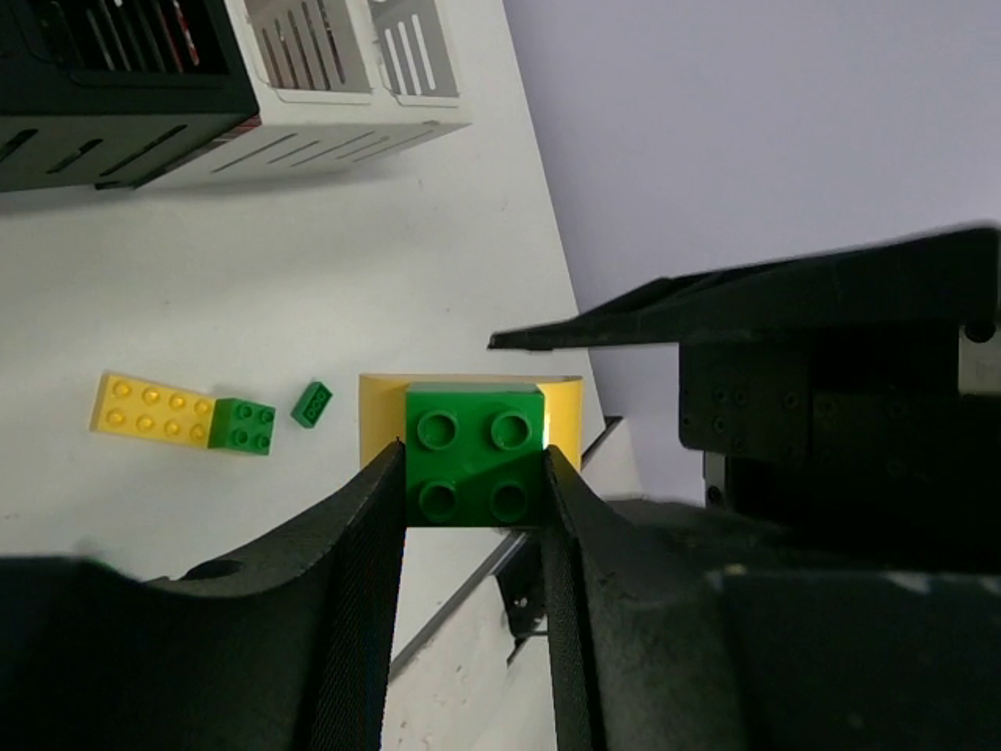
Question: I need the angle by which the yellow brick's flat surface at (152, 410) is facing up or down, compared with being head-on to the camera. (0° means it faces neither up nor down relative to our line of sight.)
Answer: up by 3 degrees

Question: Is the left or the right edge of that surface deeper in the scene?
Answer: right

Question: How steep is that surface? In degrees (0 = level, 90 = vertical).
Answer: 1 degree

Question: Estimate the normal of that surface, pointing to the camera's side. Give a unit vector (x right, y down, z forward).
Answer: (0.82, -0.09, -0.57)

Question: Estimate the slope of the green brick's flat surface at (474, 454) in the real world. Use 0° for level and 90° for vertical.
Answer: 55 degrees

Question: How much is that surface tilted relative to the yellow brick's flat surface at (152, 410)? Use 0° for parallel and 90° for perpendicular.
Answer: 54 degrees

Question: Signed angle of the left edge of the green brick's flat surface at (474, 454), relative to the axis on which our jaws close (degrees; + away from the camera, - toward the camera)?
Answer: -1

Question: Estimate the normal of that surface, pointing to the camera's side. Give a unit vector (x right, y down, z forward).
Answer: (0.02, 0.00, -1.00)

